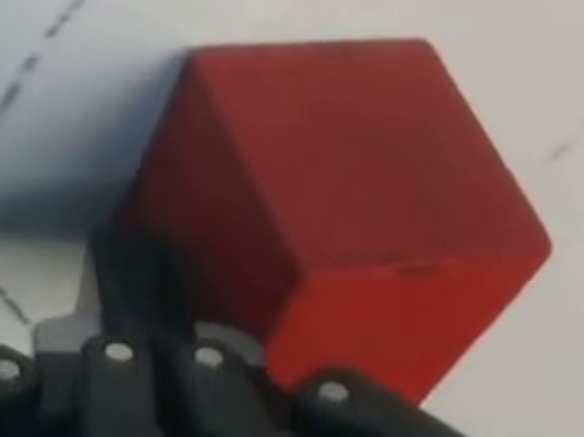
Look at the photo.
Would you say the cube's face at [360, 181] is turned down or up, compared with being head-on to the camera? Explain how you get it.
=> Normal (right, down, forward): x=0.35, y=-0.71, z=-0.62
Result: up
